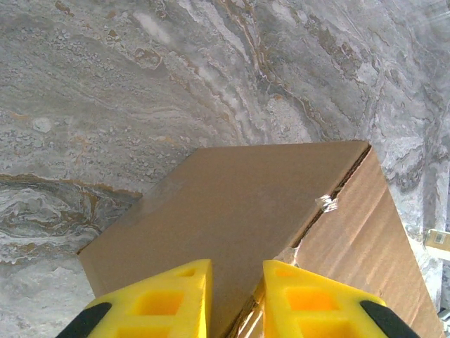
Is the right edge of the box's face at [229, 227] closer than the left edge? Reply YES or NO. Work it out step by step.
Normal (right, down, forward): [-0.51, -0.78, -0.36]
Result: YES
